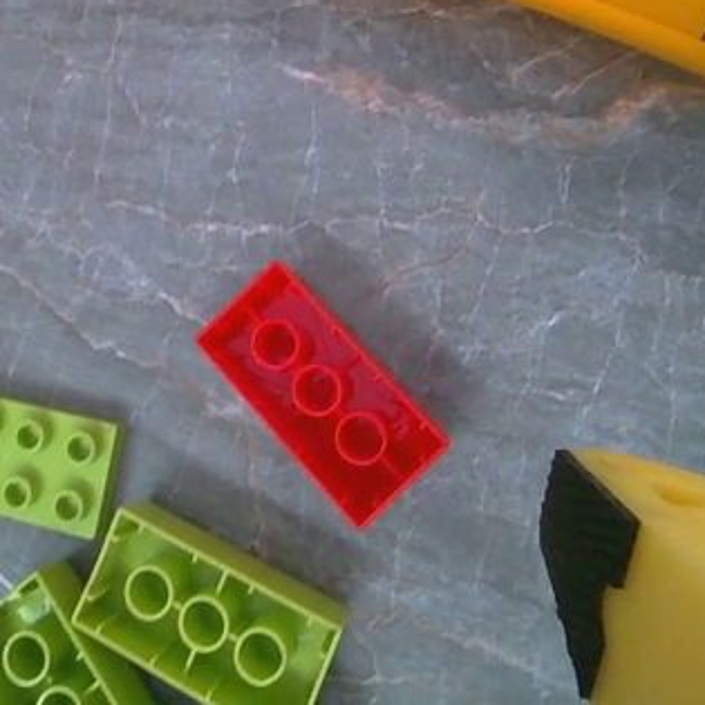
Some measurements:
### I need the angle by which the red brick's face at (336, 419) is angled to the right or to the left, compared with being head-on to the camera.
10 degrees to the left.

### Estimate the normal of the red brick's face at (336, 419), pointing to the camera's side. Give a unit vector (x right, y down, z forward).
[-0.15, -0.02, -0.99]

